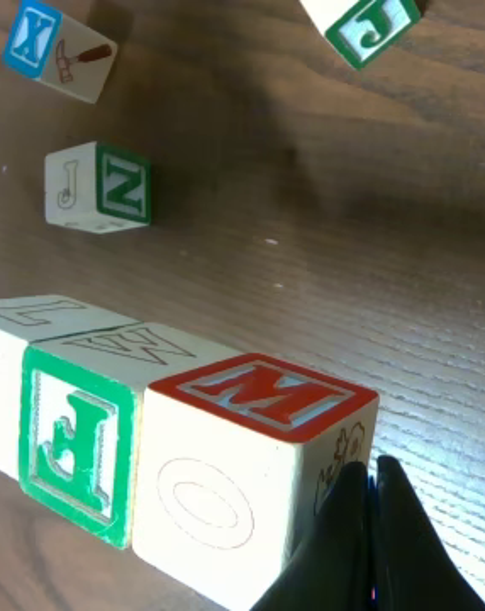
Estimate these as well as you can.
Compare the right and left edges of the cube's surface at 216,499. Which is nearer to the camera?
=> Right.
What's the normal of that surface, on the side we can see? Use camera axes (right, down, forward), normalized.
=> x=-0.58, y=0.07, z=-0.82
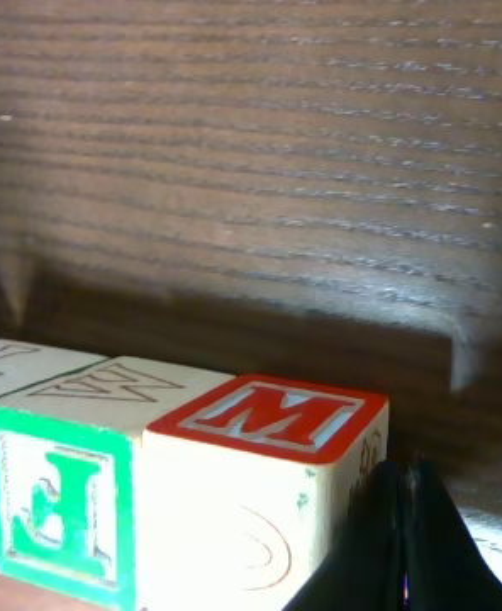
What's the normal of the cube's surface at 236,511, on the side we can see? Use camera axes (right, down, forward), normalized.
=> x=-0.47, y=0.15, z=-0.87
